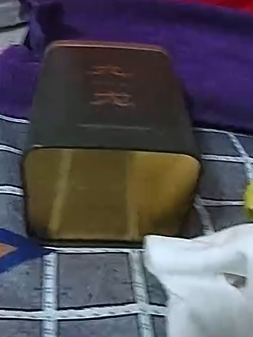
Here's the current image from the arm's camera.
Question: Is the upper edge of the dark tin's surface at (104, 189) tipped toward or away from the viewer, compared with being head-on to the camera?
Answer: Toward.

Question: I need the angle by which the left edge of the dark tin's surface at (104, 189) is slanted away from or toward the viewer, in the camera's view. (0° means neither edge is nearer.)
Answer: Toward by 1 degree.

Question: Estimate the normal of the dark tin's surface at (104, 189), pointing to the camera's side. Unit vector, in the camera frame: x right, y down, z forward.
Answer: (0.04, 0.64, -0.77)

